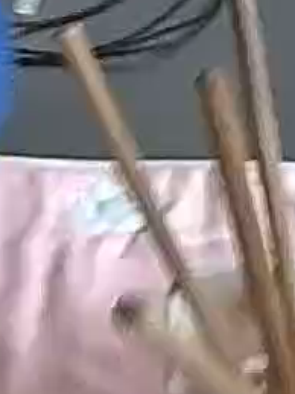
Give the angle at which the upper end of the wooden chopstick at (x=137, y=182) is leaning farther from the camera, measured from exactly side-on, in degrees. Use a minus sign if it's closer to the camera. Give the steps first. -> Ends: upper (x=70, y=24); lower (x=211, y=337)
Axis, lower to upper (right, down, forward): (-0.37, -0.87, -0.31)
Result: -18
